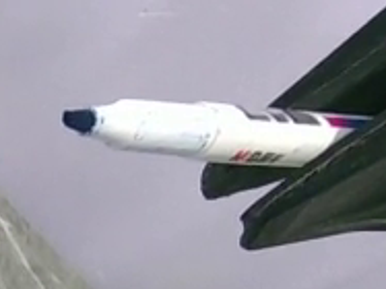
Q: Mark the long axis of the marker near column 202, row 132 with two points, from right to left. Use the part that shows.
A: column 359, row 146 and column 62, row 119
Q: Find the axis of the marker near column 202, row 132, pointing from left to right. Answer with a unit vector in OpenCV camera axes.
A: (0.59, 0.10, 0.80)
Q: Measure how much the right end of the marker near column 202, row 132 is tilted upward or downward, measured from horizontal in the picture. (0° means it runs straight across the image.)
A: 5° down
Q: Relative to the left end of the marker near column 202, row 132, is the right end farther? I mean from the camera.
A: yes
